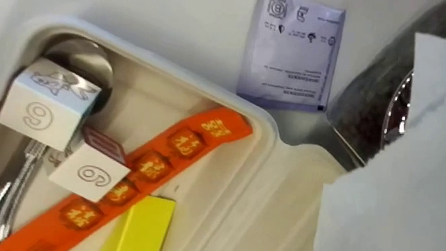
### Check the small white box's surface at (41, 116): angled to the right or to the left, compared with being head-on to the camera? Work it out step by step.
Normal (right, down, forward): [-0.15, 0.51, -0.85]
Result: Left.

